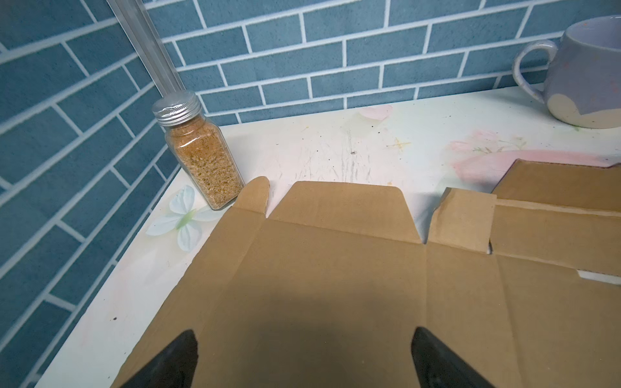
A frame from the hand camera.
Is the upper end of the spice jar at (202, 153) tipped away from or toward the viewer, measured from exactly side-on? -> toward
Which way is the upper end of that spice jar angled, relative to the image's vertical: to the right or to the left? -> left
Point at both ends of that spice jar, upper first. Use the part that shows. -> (167, 94) and (231, 201)
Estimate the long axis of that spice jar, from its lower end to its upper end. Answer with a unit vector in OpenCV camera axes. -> (-0.22, -0.74, -0.63)
